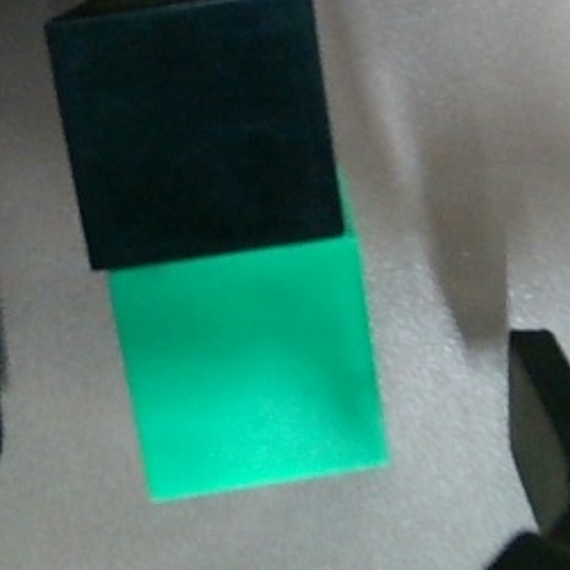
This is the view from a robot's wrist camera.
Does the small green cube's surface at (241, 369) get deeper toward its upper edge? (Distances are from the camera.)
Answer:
no
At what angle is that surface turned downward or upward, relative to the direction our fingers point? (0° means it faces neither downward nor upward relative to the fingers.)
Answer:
5 deg down
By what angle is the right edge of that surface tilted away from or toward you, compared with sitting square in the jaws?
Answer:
3 deg away
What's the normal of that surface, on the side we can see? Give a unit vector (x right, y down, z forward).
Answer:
[0.03, 0.47, -0.88]
